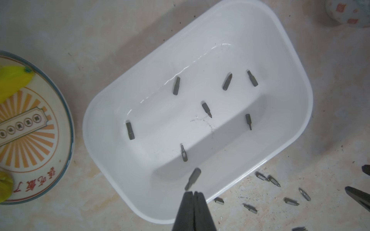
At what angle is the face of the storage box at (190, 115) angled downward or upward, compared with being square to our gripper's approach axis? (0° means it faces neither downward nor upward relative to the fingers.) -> upward by 20 deg
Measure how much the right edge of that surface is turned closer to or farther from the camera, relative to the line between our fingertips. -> farther from the camera by 2 deg
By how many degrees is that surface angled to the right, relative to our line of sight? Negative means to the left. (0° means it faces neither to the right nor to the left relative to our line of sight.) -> 4
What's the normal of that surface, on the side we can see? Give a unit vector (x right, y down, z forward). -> x=0.02, y=0.09, z=-1.00
